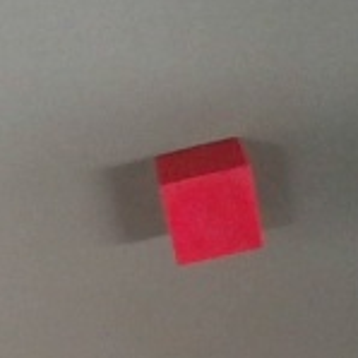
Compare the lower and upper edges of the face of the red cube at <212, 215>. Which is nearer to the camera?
Upper

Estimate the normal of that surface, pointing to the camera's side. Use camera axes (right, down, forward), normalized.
x=0.02, y=0.30, z=-0.95

